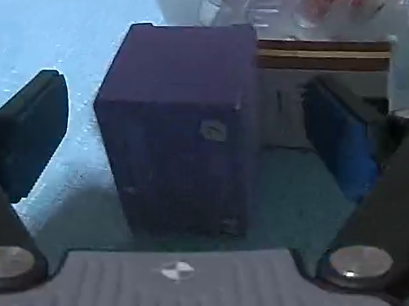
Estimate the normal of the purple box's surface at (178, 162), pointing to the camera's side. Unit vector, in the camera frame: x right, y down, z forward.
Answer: x=-0.13, y=0.71, z=-0.69
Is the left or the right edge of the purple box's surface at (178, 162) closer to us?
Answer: The right edge.
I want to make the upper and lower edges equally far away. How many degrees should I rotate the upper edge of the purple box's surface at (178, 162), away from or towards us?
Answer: Turn it away from us by 47 degrees.
